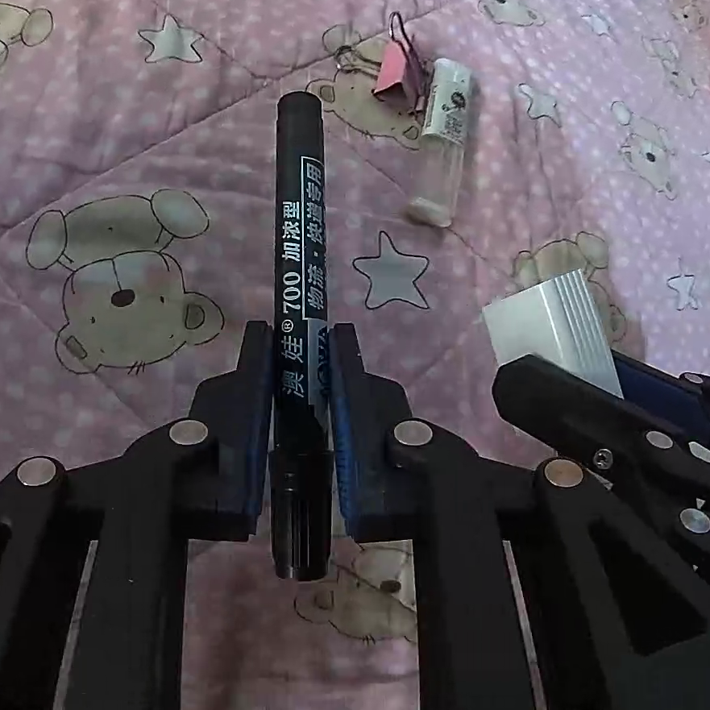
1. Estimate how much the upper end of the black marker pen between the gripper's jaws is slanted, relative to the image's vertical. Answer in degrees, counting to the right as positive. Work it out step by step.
Ends: upper 302,91; lower 301,580
Result: 0
